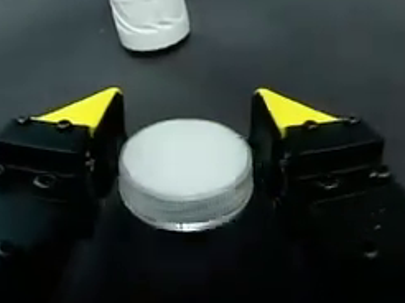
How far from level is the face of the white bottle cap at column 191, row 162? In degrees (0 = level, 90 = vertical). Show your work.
Normal (right, down, forward): [-0.02, -0.70, -0.71]
Up: [-0.18, -0.72, -0.68]
Result: 9 degrees
